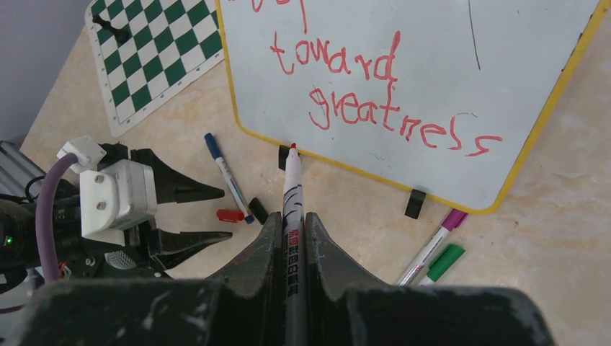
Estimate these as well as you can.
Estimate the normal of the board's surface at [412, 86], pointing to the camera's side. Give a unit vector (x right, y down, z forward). (-0.52, 0.54, -0.66)
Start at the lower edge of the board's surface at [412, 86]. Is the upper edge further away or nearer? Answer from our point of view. Nearer
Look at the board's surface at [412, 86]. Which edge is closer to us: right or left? The right edge
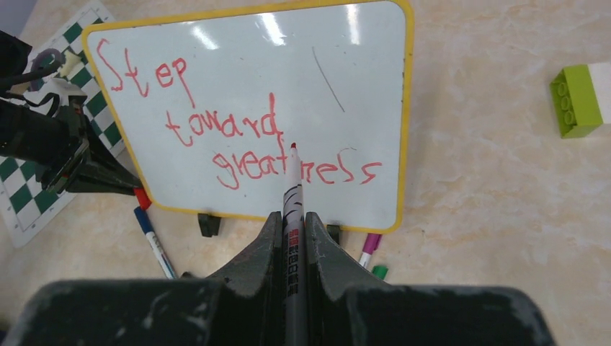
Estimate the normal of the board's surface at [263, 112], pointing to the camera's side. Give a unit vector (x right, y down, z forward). (-0.27, 0.50, -0.82)
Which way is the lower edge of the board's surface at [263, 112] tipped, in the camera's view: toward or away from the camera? Away from the camera
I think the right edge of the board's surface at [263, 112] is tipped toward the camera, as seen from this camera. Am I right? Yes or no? Yes
